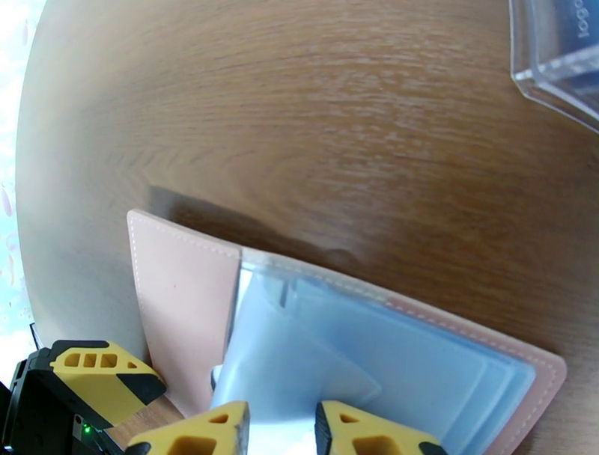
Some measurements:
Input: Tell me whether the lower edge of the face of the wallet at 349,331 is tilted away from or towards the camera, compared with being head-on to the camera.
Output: Away
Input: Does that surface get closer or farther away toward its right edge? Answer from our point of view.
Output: Closer
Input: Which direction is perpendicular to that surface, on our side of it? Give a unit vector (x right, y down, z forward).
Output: [-0.48, 0.19, -0.86]
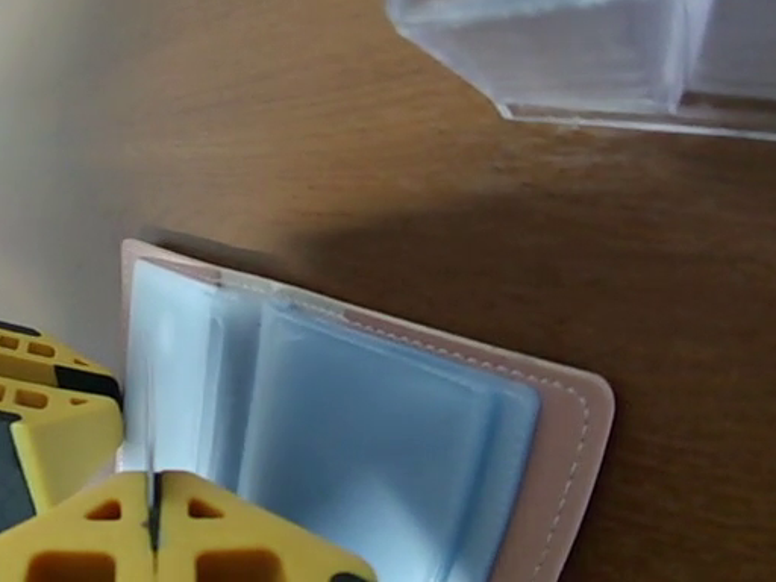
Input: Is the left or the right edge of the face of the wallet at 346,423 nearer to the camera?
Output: Right
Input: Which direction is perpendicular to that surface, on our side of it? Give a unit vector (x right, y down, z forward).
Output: [-0.66, 0.07, -0.75]
